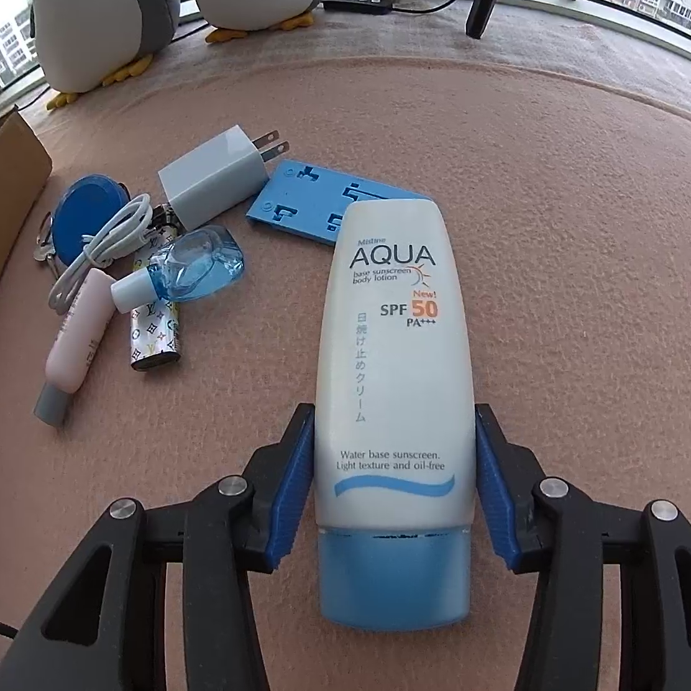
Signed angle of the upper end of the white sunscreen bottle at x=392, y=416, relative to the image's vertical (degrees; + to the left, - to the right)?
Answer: -1
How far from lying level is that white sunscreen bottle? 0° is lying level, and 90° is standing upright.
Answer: 1 degree
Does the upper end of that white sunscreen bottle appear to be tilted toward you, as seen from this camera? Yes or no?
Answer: no
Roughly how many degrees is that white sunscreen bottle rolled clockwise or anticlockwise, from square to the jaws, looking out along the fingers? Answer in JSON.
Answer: {"direction": "clockwise", "degrees": 1}
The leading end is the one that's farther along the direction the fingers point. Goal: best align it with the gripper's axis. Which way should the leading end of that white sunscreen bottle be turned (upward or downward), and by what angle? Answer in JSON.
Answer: {"turn": "down", "degrees": 51}
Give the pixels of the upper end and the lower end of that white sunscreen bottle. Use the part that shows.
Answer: x=396, y=199 and x=387, y=630
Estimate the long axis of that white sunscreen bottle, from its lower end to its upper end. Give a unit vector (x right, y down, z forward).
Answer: (0.07, -0.94, 0.34)
